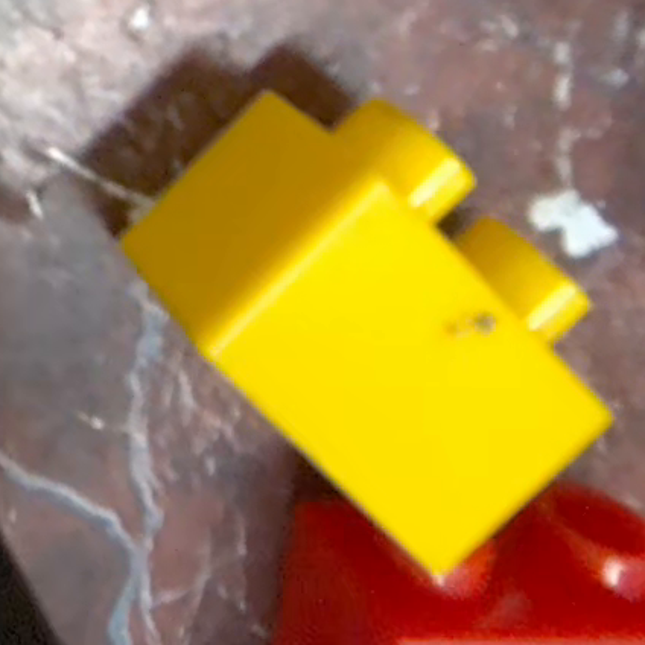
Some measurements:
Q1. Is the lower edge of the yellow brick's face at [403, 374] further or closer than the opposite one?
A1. further

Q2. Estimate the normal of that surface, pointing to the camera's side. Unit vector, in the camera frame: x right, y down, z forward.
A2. [0.51, 0.48, -0.71]

